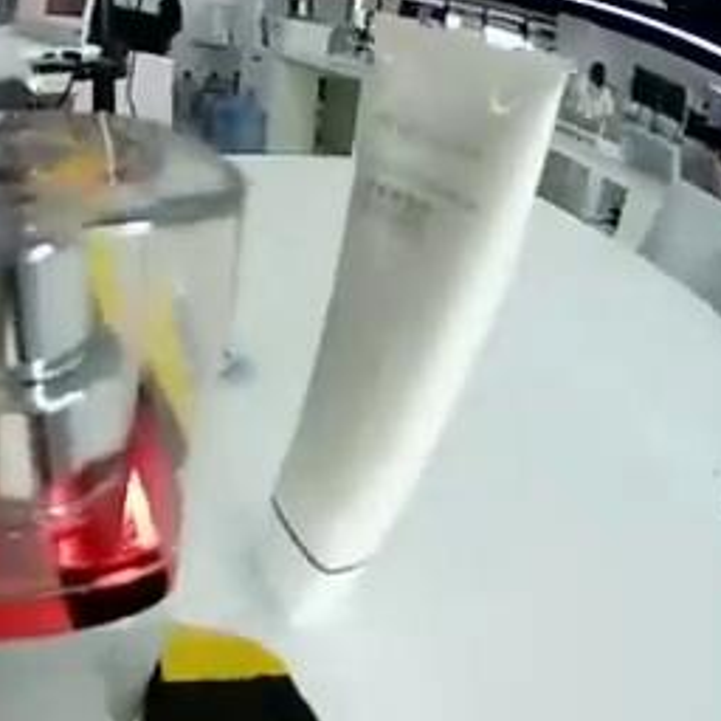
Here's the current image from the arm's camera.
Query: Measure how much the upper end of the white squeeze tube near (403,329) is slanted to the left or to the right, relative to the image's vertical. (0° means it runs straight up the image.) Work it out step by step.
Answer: Ends: upper (465,28); lower (281,614)
Result: 17° right
